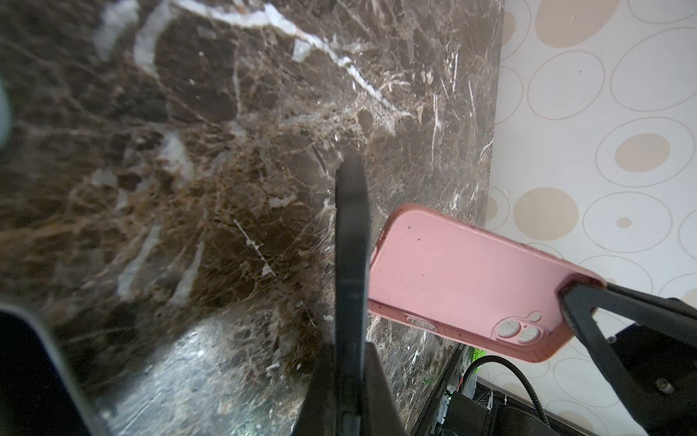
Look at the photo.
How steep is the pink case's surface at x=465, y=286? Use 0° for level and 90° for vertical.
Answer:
50 deg
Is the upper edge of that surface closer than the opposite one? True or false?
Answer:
true
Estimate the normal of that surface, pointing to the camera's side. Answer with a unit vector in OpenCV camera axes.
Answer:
(0.02, 0.42, -0.91)
